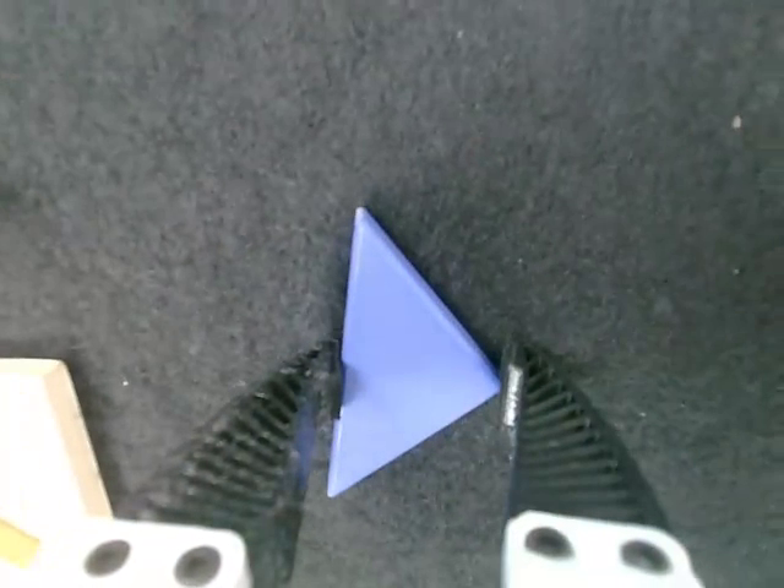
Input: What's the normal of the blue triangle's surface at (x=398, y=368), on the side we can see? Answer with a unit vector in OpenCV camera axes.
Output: (-0.06, 0.40, -0.91)
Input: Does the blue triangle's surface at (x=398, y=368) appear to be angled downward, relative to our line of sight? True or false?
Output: true
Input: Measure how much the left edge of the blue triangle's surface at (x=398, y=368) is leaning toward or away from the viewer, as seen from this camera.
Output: 3° away
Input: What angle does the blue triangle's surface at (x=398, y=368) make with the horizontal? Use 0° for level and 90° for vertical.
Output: 1°
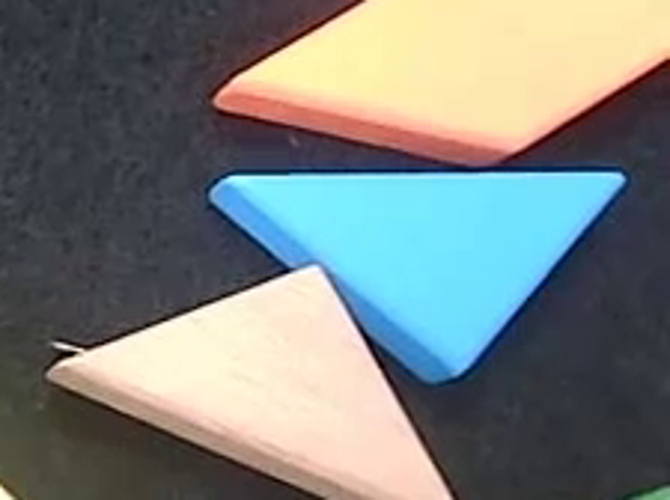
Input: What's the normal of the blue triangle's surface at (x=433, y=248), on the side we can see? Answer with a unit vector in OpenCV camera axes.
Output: (0.36, -0.30, -0.89)
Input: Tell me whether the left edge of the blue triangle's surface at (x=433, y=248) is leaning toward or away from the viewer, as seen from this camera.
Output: toward
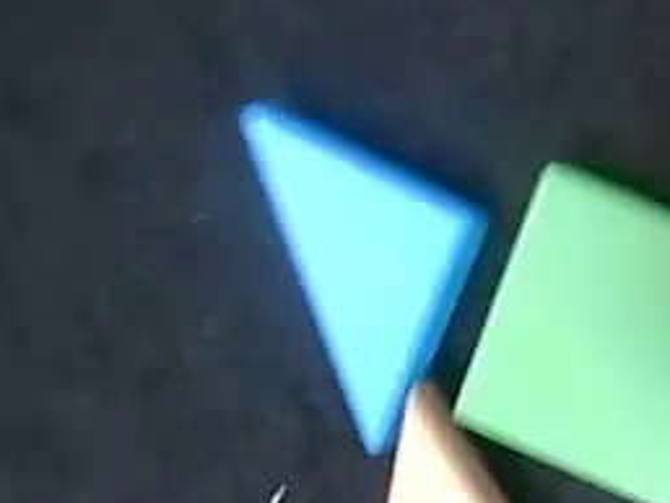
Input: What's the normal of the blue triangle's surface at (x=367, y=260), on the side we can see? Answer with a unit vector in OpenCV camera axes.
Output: (-0.46, 0.10, -0.88)
